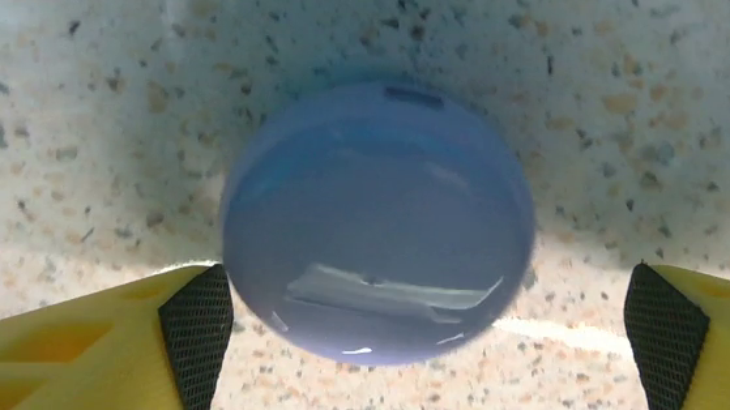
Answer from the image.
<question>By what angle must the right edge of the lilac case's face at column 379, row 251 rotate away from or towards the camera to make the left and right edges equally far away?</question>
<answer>turn it 6° away from the camera</answer>
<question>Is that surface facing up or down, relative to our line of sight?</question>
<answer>down</answer>
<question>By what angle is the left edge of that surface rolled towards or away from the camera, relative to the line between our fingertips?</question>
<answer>1° away</answer>
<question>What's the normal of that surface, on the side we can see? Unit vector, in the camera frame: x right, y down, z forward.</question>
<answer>[-0.11, 0.56, -0.82]</answer>
